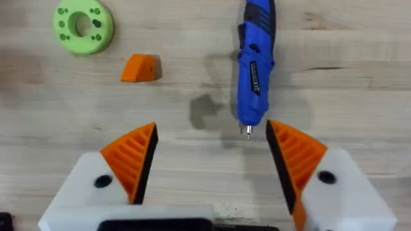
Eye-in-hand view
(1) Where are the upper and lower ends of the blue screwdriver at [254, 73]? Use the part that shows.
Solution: [261, 0] and [248, 139]
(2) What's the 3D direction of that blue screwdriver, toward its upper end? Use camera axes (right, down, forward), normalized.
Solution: [0.07, -0.99, -0.14]
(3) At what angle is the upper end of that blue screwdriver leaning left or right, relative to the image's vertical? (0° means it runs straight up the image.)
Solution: right by 5 degrees
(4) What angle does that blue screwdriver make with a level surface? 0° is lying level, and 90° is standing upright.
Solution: 3 degrees
